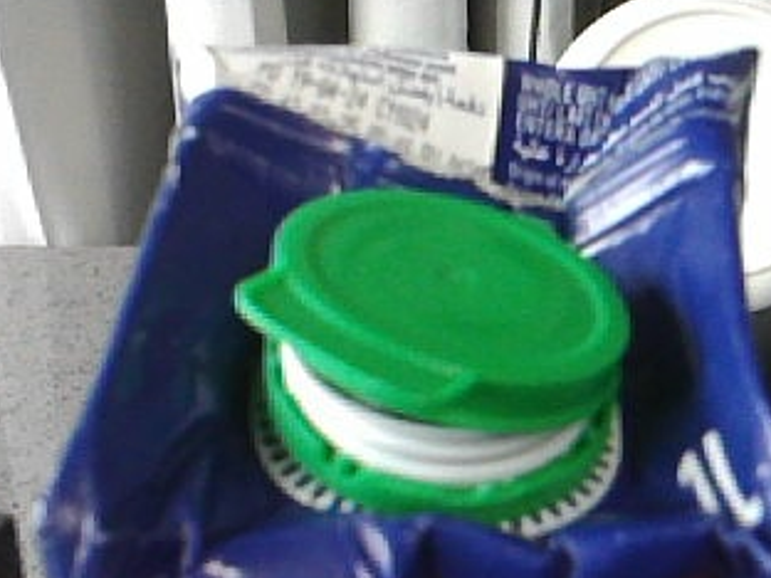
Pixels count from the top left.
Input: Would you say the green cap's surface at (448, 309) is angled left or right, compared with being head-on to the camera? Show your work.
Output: Normal (right, down, forward): (0.18, -0.81, -0.55)
Result: right
